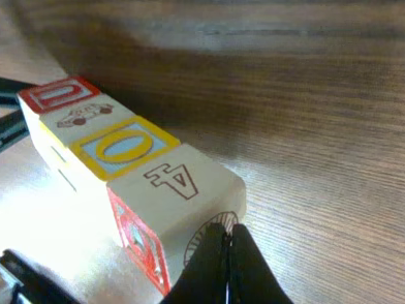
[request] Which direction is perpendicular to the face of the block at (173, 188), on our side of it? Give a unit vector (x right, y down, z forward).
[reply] [-0.08, -0.79, -0.61]
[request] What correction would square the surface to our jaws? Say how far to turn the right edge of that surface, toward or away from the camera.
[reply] turn it away from the camera by 2°
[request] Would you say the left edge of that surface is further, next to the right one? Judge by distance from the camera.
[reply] yes
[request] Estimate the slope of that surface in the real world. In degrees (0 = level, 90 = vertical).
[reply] 87°
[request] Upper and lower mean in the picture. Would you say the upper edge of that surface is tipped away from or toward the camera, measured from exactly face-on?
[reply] away from the camera
